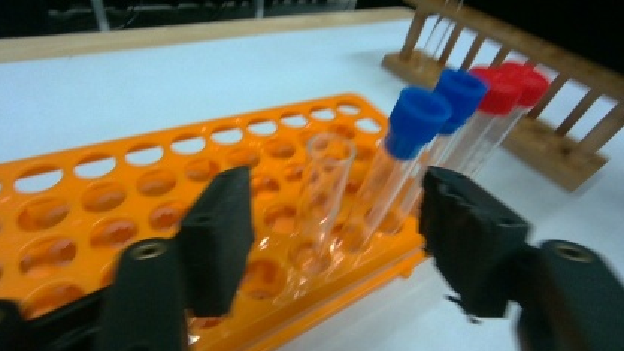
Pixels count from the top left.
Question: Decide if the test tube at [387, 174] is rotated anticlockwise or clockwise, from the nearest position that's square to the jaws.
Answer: Clockwise.

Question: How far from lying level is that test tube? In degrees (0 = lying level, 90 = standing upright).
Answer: 86 degrees.

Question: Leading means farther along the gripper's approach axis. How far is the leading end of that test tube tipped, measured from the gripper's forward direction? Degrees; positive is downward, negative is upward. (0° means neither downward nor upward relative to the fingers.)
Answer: 58

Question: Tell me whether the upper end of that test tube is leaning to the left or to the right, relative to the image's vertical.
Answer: To the right.

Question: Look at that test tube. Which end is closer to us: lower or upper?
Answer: The upper end.

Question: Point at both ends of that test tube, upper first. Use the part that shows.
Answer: [432, 91] and [345, 251]

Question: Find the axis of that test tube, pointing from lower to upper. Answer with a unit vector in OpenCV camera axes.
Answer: [0.18, -0.65, -0.74]

